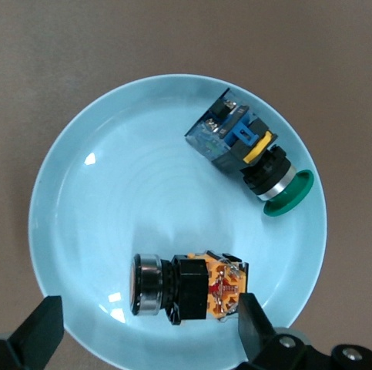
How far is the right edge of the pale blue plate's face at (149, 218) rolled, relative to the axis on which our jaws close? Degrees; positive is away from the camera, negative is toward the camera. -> 9
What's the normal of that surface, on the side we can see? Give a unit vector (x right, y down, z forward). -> (0.20, -0.08, -0.98)
